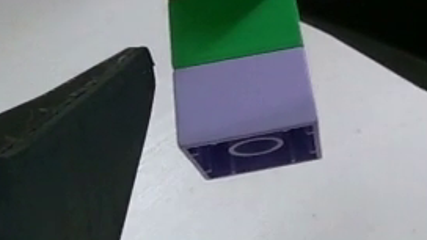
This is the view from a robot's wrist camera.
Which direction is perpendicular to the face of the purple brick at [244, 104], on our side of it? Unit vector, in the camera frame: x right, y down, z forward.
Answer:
[-0.22, -0.28, -0.94]
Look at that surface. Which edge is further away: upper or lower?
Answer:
upper
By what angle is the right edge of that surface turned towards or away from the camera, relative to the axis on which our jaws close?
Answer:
3 degrees towards
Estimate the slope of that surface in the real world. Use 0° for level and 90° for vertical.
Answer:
32 degrees
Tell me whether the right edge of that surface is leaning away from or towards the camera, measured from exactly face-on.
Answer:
towards
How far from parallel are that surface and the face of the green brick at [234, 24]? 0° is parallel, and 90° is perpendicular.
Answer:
0 degrees
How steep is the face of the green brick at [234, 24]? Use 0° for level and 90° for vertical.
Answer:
32 degrees
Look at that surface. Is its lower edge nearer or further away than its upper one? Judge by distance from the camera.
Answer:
nearer
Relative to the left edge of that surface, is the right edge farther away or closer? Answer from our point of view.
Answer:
closer
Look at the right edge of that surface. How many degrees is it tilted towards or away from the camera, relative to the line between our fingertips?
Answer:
4 degrees towards
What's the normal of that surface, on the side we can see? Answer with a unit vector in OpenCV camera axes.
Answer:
[-0.22, -0.27, -0.94]
